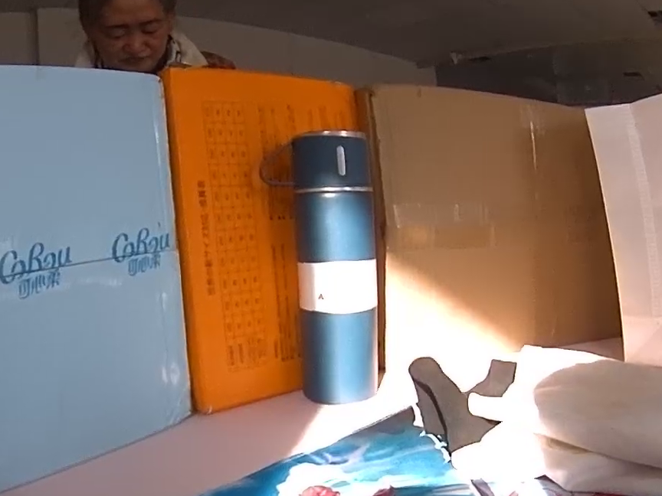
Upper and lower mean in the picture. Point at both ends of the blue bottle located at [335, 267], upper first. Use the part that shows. [323, 131] and [342, 403]
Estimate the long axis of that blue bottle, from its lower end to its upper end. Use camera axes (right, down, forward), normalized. (-0.07, -0.99, -0.08)
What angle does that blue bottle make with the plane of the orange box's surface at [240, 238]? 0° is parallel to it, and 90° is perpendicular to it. 2 degrees
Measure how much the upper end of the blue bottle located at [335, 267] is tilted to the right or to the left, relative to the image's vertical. to the left by 4 degrees
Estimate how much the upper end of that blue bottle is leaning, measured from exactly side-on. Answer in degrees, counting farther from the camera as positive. -7
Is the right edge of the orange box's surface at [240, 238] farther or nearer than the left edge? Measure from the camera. farther
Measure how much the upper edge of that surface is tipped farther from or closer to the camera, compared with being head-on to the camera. farther from the camera by 3 degrees
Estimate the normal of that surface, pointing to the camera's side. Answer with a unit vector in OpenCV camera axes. (0.65, -0.02, -0.76)
